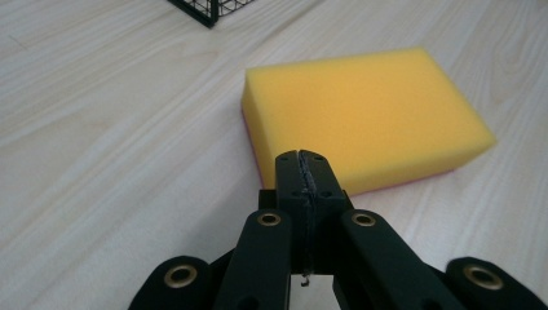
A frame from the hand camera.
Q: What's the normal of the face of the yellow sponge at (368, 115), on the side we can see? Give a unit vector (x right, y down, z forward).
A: (0.10, -0.46, -0.88)
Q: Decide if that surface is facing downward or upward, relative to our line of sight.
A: Up.
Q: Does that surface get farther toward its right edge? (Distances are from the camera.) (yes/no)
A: Yes.
